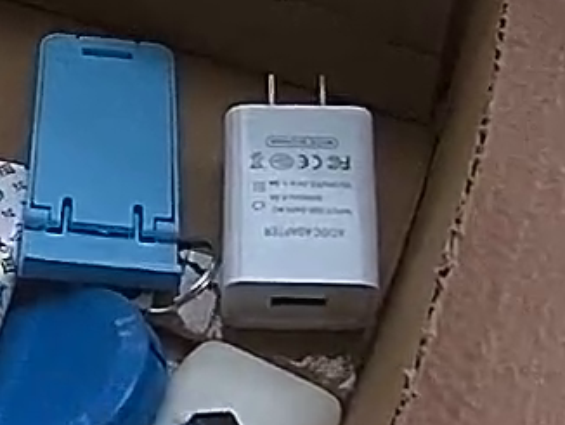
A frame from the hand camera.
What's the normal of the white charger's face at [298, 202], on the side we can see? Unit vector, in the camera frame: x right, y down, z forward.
[0.05, -0.51, -0.86]

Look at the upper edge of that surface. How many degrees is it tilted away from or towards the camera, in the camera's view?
Away by 31°

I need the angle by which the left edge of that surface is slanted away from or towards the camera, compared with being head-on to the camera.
Towards by 4°

